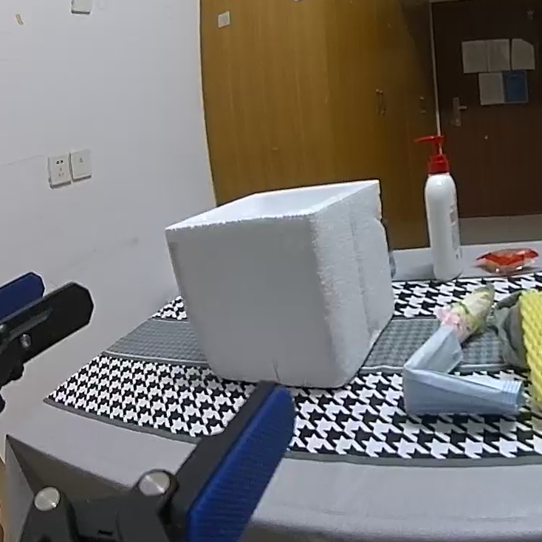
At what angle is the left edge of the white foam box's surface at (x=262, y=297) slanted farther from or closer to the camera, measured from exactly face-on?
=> 33° farther
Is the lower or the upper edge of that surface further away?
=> lower
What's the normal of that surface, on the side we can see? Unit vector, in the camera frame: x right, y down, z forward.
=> [-0.50, 0.33, -0.80]
